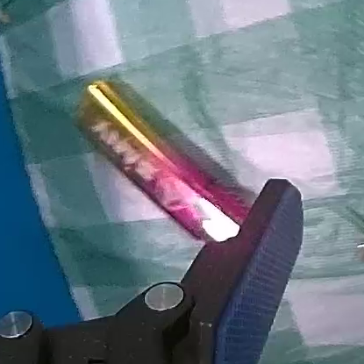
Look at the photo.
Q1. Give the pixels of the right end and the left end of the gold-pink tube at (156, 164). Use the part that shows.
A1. (234, 234) and (83, 90)

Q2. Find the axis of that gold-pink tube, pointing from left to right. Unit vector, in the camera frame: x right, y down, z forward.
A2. [0.73, 0.64, -0.26]

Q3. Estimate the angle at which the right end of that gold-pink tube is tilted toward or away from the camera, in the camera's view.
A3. 19° toward

